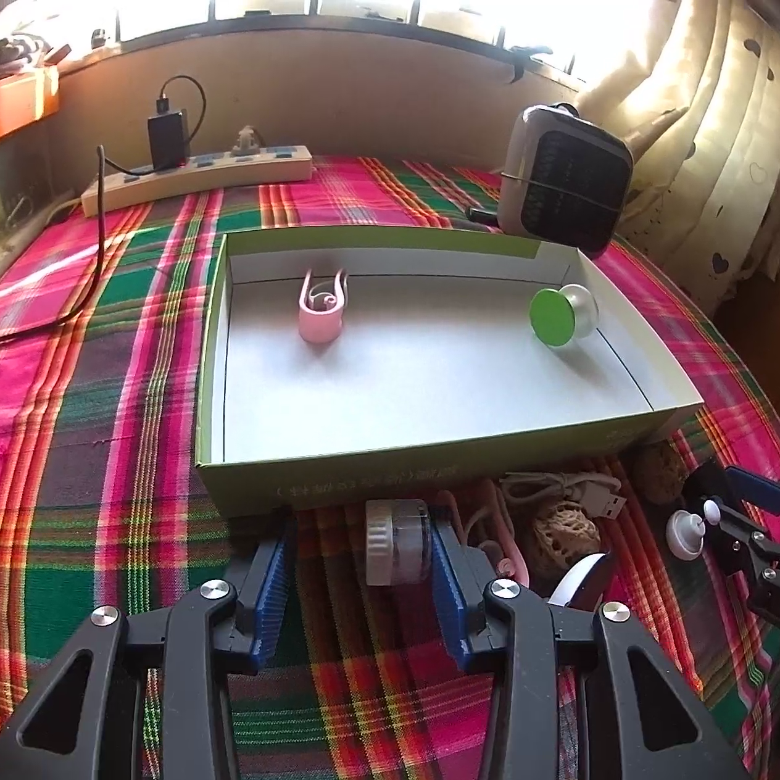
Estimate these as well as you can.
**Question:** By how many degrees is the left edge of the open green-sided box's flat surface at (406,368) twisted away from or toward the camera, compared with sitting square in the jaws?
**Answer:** 5° toward.

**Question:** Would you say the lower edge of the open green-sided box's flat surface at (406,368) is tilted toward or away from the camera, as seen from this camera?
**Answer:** Toward.

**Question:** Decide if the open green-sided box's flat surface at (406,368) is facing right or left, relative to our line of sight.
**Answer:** Right.

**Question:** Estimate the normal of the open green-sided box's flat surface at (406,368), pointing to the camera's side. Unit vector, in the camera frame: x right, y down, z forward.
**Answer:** x=0.16, y=-0.65, z=-0.75

